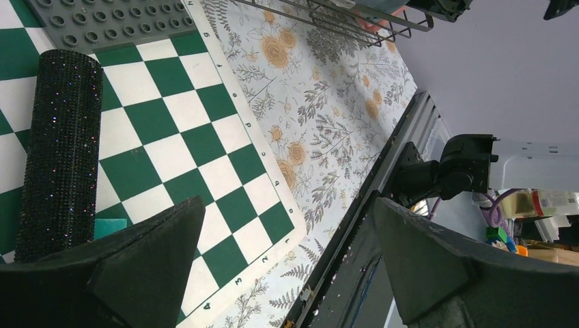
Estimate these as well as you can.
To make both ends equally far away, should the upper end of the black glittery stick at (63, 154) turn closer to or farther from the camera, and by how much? Turn it closer to the camera by 17 degrees.
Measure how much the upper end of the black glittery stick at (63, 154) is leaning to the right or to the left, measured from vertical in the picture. To the right by 6 degrees.
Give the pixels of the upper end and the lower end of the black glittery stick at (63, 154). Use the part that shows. (74, 51) and (52, 259)
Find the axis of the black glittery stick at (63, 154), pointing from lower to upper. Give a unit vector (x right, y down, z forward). x=-0.08, y=-0.97, z=0.25
